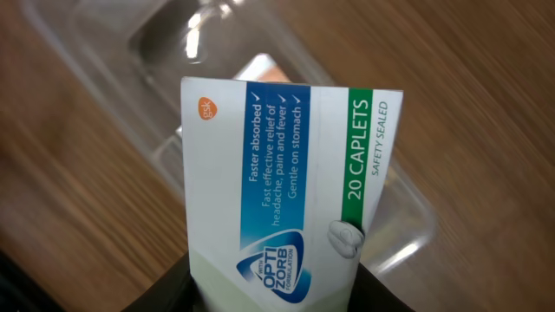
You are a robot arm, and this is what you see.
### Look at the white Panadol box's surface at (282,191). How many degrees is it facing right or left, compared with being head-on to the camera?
2° left.

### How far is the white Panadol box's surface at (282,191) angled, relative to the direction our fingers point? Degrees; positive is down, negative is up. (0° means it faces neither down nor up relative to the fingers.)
-17

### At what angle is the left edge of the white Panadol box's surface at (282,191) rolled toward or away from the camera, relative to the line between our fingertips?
3° away.

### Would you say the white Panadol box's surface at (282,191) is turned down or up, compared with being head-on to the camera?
Down.

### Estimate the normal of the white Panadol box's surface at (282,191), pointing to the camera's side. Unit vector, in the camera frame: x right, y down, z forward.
[-0.05, 0.13, -0.99]

